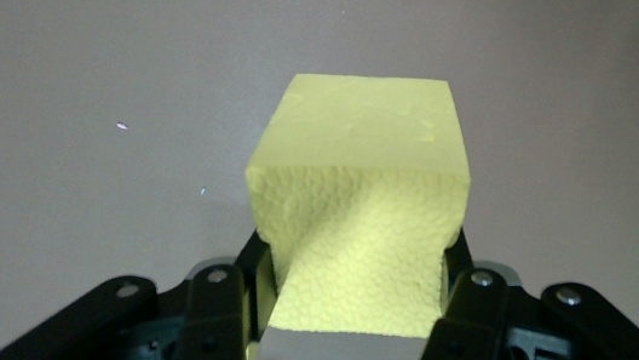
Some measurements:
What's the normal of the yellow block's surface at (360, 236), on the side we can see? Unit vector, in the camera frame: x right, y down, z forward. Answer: x=-0.16, y=0.55, z=-0.82
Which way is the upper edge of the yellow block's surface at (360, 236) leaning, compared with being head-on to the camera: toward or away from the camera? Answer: toward the camera
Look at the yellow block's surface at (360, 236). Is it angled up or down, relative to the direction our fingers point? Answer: down
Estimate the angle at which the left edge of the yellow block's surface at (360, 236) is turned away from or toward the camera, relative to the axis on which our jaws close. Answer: away from the camera by 2°
